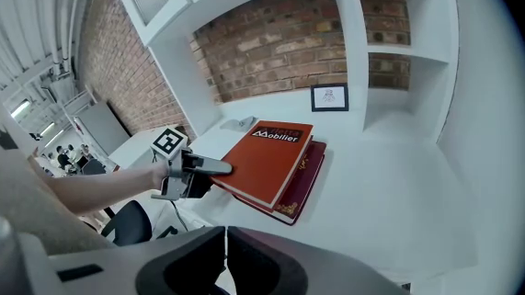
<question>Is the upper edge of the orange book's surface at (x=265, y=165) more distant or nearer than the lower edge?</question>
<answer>more distant</answer>
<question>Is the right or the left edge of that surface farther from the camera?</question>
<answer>left</answer>
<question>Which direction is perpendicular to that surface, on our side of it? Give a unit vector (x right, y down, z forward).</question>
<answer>[-0.25, -0.73, -0.63]</answer>
